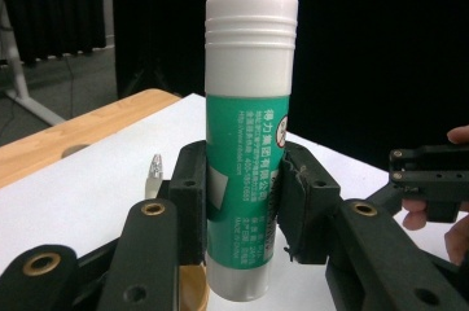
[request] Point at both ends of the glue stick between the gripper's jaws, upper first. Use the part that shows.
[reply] column 255, row 0 and column 237, row 301
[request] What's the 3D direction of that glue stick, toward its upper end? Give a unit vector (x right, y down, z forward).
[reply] [0.05, -0.97, -0.25]
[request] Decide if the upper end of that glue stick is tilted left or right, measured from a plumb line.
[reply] left
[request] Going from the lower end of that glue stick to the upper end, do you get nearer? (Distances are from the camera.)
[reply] yes
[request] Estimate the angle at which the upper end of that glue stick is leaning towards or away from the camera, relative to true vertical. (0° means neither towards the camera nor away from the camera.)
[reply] 19 deg away
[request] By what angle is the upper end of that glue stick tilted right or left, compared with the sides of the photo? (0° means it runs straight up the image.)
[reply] 3 deg right
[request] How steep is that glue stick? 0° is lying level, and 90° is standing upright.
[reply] 67 deg
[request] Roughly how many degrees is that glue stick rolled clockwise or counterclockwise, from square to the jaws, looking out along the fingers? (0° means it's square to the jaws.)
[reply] 2 deg clockwise
